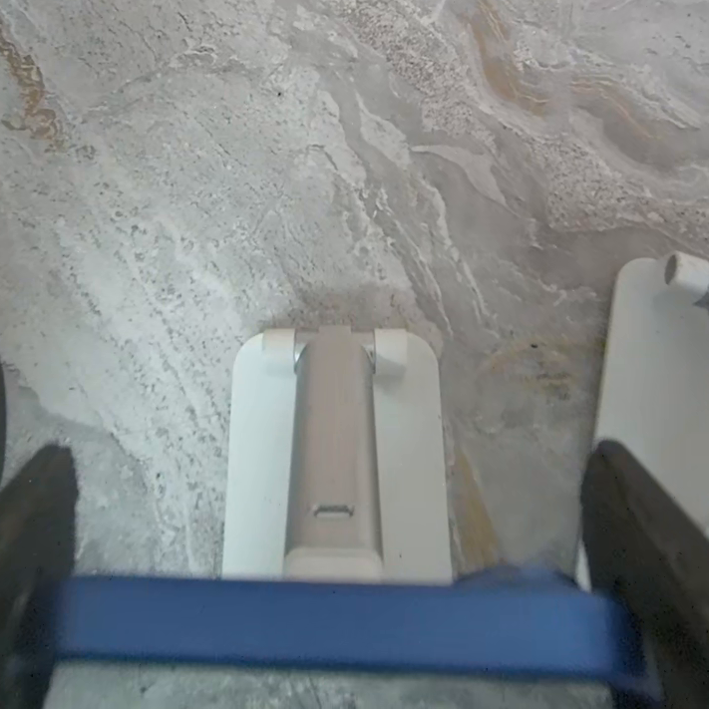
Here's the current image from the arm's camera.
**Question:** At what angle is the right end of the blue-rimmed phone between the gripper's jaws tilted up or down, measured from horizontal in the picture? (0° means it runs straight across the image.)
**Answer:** 2 degrees down

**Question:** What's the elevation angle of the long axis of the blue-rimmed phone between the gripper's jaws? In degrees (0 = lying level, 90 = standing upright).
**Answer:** 1 degree

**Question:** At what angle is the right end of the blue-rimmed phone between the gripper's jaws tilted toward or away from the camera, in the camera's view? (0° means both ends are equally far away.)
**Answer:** 0 degrees

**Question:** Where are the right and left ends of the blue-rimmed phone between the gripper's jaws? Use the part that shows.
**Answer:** x=639, y=638 and x=52, y=618

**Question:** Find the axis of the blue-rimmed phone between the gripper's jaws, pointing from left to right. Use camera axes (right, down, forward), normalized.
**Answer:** x=1.00, y=0.01, z=0.02

